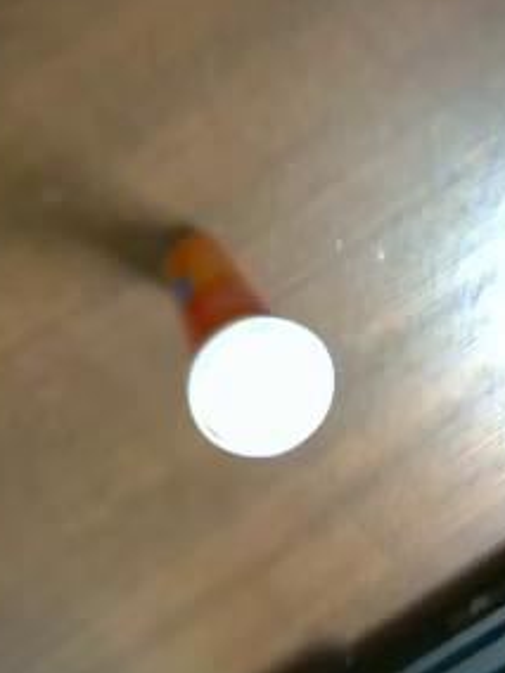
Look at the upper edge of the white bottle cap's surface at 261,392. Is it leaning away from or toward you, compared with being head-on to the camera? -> toward
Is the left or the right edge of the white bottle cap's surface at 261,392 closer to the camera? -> left
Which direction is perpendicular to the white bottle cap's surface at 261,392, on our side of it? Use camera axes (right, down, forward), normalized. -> [0.15, 0.25, -0.96]
